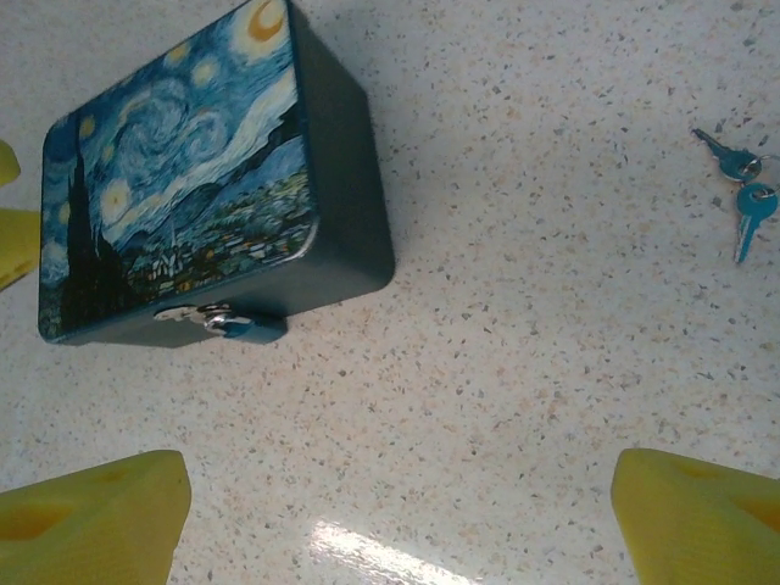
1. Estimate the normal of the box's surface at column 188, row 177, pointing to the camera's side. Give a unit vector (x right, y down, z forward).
(-0.43, -0.17, -0.89)
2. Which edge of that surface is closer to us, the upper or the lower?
Lower.
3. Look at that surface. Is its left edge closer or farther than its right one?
Farther.
